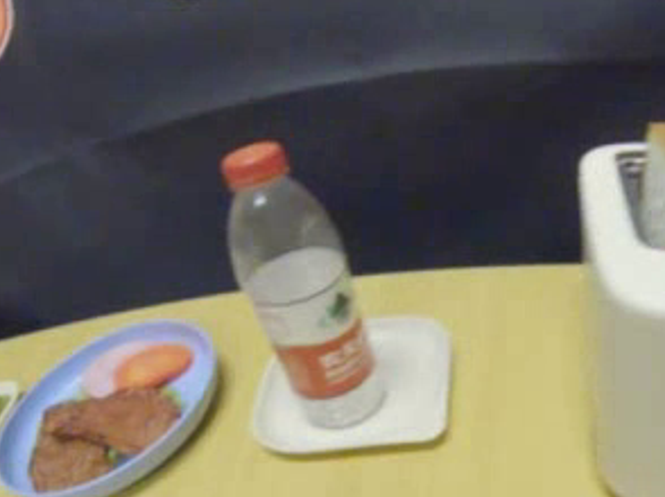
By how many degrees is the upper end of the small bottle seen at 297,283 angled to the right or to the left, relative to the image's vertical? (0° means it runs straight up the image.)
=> To the left by 20°
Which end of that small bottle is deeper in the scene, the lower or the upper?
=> The lower end
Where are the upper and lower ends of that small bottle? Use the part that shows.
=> 248,145 and 352,424
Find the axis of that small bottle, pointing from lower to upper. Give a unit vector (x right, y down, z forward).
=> x=-0.26, y=-0.88, z=-0.39
